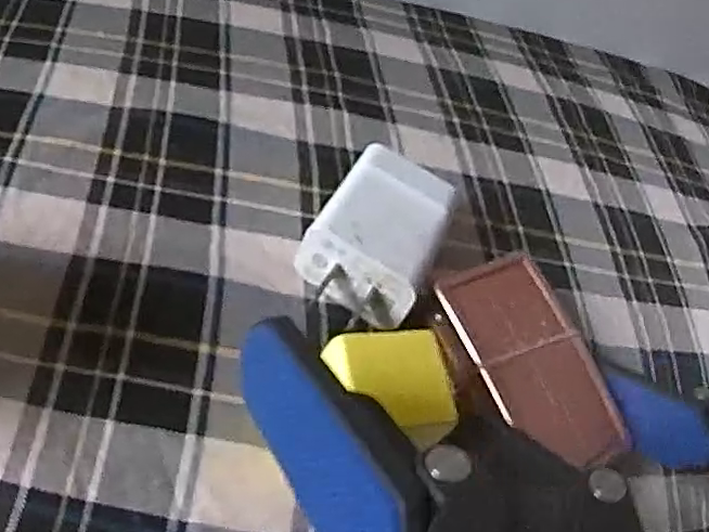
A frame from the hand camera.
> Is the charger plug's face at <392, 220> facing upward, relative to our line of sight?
yes
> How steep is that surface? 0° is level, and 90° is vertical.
2 degrees
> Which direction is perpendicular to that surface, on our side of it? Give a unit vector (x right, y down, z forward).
x=0.32, y=-0.60, z=-0.73
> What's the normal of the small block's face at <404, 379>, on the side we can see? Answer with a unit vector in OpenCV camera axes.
x=0.37, y=-0.59, z=-0.72
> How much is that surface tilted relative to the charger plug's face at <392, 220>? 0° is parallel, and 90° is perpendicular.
3 degrees
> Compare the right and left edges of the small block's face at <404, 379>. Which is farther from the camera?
right
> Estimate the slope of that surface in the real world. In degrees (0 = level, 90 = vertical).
2 degrees
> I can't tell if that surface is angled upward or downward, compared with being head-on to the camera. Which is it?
up
